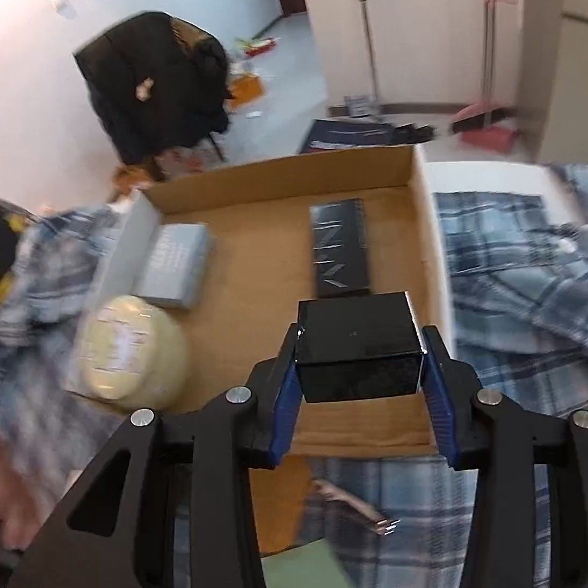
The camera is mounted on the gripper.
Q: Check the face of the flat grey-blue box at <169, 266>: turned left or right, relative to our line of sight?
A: left
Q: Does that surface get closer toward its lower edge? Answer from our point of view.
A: yes
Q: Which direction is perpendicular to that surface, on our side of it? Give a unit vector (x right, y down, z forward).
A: x=-0.28, y=-0.40, z=-0.87
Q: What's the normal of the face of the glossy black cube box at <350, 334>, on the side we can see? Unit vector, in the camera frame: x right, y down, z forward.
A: x=-0.19, y=-0.74, z=-0.64
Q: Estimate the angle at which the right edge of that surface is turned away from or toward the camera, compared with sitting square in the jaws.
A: toward by 4°
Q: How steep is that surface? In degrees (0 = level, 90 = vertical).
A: 23°
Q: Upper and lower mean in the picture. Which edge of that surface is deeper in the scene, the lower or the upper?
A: upper
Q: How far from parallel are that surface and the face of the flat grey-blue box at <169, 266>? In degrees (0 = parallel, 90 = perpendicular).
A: 25°
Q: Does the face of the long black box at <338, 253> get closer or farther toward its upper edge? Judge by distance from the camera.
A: farther
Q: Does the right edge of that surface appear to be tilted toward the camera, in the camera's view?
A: yes
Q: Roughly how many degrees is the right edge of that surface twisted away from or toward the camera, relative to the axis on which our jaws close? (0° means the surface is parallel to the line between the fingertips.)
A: toward by 9°
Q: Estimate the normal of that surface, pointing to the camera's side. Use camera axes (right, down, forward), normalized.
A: x=-0.32, y=-0.39, z=-0.86
